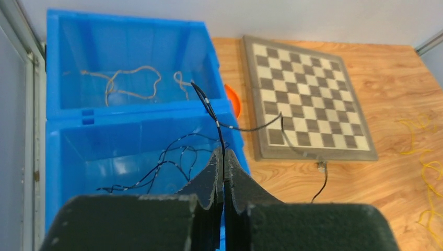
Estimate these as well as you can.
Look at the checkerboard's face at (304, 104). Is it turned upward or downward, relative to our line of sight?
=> upward
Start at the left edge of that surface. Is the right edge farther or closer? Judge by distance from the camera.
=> farther
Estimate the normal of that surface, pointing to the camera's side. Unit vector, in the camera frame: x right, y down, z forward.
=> x=0.31, y=-0.42, z=-0.85
